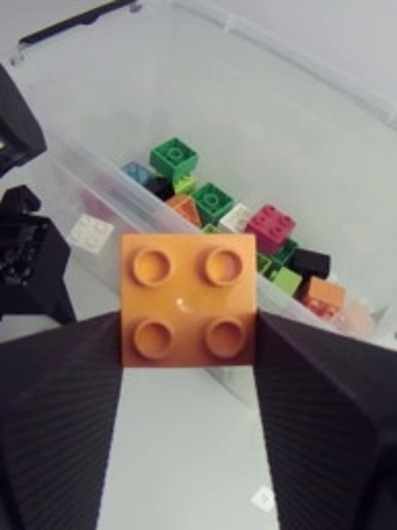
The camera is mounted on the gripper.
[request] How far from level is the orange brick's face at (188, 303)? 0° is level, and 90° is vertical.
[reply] 32 deg
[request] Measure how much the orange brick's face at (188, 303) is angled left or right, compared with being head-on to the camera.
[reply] 2 deg right
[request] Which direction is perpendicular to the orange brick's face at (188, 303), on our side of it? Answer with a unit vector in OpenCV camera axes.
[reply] (0.06, -0.01, -1.00)
